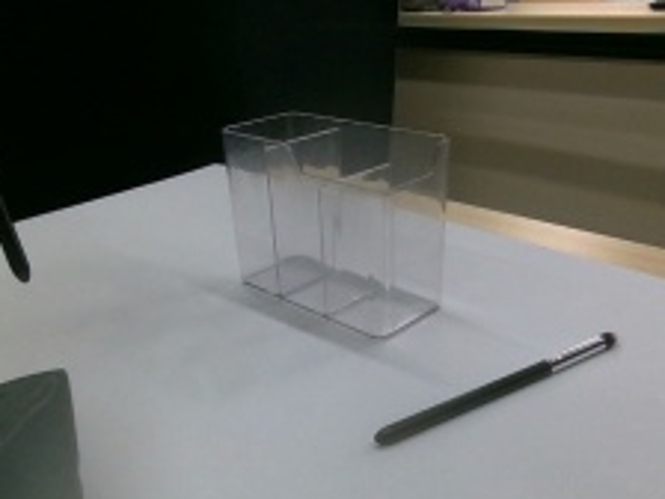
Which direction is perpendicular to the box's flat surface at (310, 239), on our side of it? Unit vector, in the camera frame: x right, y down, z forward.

(-0.69, 0.31, -0.66)

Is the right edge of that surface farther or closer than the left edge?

closer

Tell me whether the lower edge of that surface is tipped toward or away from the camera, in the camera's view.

away

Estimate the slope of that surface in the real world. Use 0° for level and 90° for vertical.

90 deg

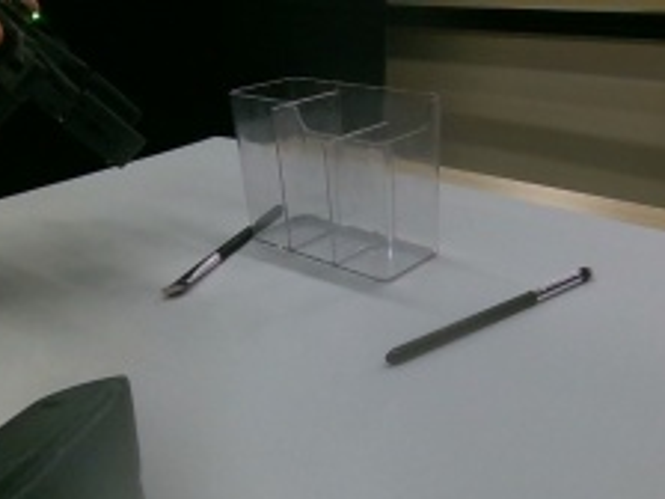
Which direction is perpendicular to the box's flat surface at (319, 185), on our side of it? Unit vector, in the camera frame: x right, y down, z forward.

(-0.67, 0.34, -0.66)

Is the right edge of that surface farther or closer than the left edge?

closer

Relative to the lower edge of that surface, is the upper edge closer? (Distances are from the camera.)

yes

